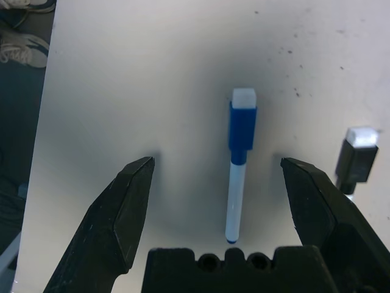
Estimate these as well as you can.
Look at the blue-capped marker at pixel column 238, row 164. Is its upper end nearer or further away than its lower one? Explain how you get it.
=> Ends: upper column 245, row 88; lower column 230, row 243
Axis, lower to upper (right, down, forward): x=-0.03, y=-0.82, z=-0.57
Result: nearer
